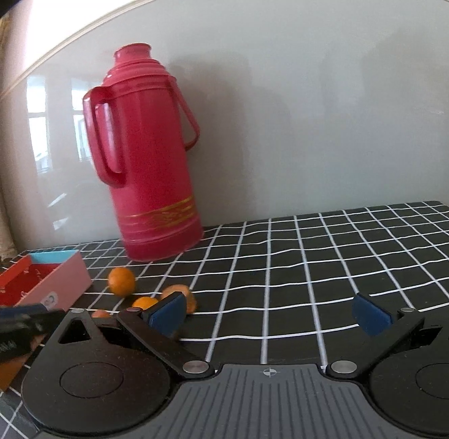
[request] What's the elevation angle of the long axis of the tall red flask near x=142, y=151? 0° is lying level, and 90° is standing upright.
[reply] 89 degrees
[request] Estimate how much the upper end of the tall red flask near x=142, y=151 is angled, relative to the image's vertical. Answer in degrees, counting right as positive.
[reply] -10
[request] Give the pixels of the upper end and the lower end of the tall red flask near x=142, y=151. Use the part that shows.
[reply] x=130, y=44 and x=168, y=257
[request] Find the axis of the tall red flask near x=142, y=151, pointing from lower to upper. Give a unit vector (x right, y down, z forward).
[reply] (-0.18, -0.94, -0.30)
